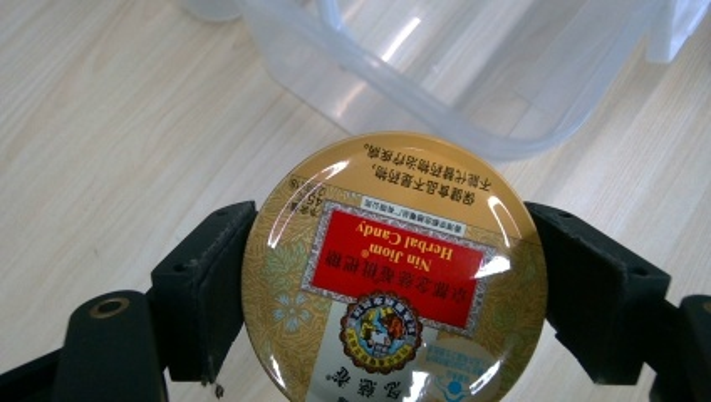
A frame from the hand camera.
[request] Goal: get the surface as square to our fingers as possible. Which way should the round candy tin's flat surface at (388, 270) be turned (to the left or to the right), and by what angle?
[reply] 0 degrees.
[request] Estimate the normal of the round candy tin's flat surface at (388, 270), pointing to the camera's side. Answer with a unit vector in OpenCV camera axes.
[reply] (-0.01, -0.09, -1.00)
